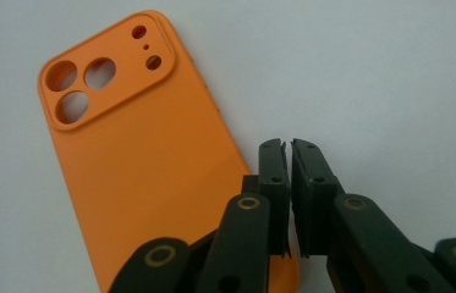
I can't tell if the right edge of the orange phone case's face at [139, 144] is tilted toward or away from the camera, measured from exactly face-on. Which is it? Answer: toward
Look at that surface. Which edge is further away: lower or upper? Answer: upper
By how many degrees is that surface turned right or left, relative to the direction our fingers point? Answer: 8 deg left
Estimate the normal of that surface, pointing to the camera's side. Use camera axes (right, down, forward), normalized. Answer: x=-0.23, y=-0.22, z=-0.95
